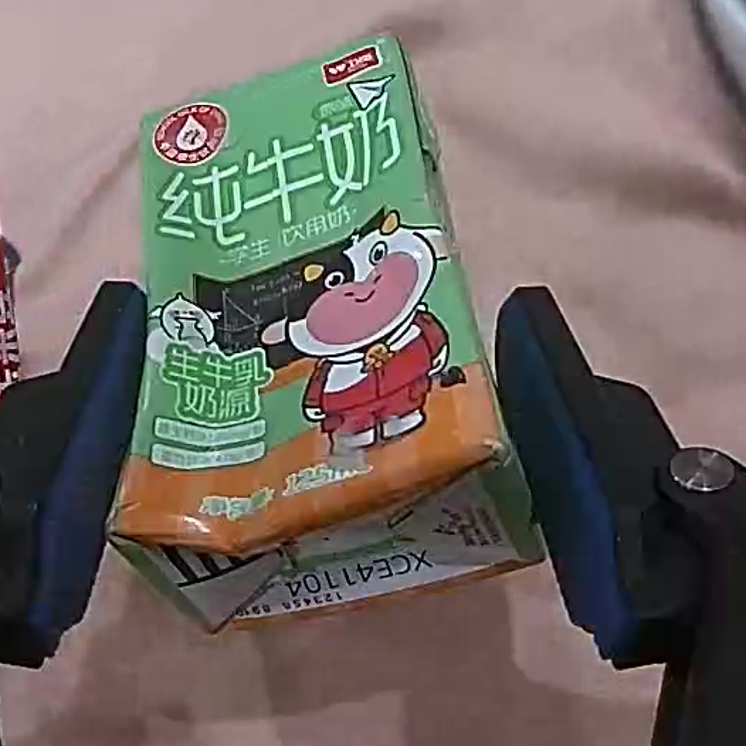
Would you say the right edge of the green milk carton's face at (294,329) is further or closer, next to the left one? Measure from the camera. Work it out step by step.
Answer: Normal (right, down, forward): x=-0.25, y=-0.41, z=-0.88
Result: Closer
